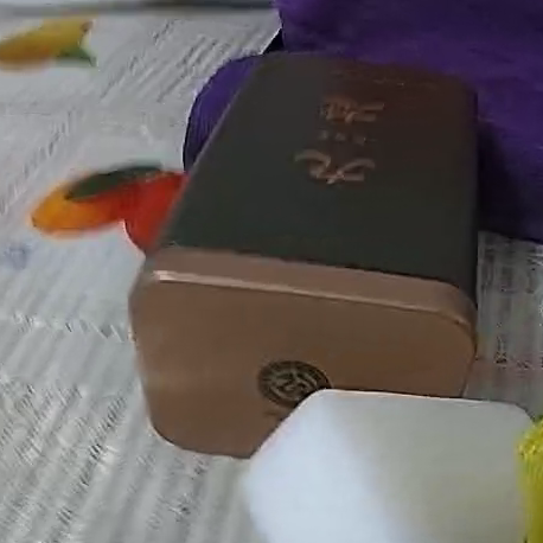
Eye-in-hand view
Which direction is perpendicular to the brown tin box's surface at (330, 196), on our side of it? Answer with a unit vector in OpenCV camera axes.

[0.00, -0.74, -0.67]

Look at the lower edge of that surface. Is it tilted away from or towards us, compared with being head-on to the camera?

Towards.

